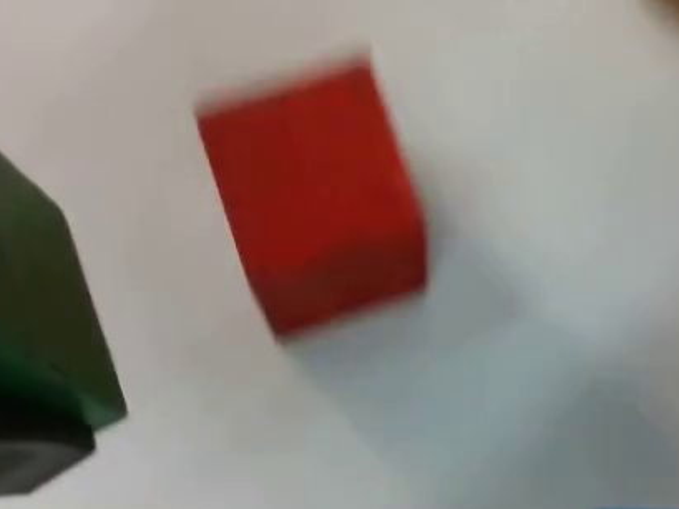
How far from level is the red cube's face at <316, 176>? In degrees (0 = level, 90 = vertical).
2 degrees
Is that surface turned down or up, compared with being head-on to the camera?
up
